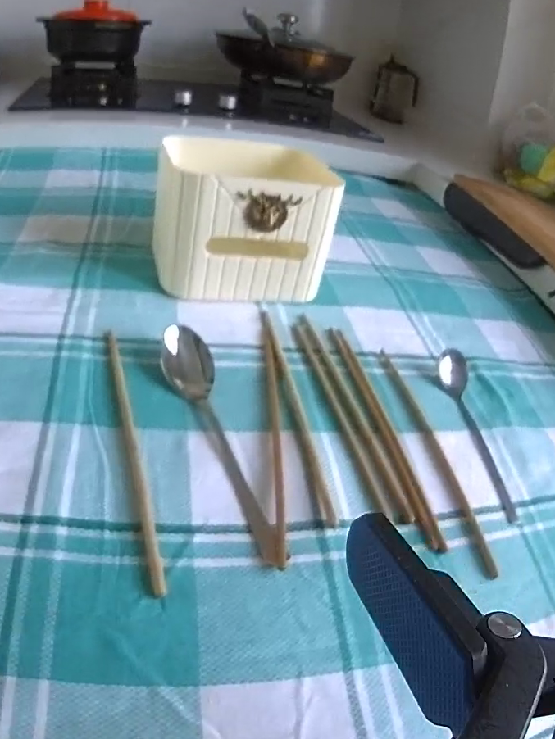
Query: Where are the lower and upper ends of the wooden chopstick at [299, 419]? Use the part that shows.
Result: [329, 528] and [264, 311]
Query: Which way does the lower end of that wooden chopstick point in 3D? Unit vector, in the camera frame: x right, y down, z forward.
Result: x=0.21, y=0.66, z=-0.72
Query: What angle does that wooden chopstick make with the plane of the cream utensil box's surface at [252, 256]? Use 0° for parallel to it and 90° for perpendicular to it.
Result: 86 deg.
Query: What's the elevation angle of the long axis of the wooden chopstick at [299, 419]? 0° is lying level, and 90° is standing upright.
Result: 1 deg.
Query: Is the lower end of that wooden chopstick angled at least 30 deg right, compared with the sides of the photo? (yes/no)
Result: No.
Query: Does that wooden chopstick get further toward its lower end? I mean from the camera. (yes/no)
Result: No.
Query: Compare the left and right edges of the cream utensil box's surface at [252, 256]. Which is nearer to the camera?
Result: Left.
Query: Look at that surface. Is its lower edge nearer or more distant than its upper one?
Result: More distant.
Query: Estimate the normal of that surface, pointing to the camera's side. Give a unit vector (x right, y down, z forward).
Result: x=0.27, y=0.66, z=-0.70
